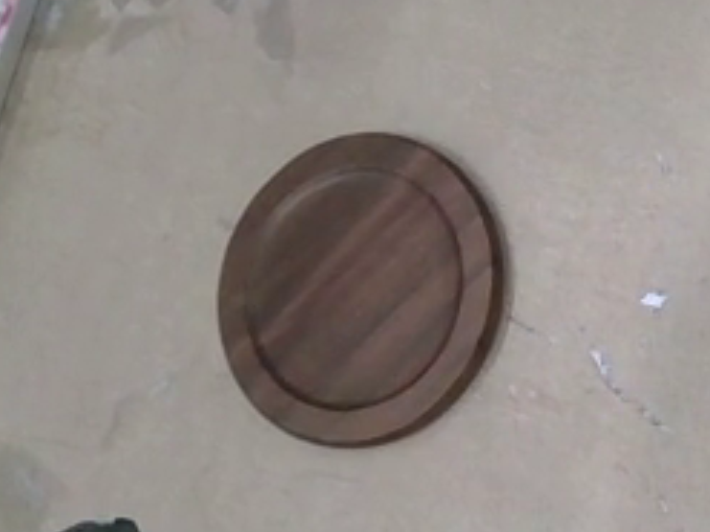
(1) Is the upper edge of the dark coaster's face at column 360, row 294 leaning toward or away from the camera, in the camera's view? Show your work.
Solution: Normal (right, down, forward): [-0.48, -0.20, -0.85]
Result: away
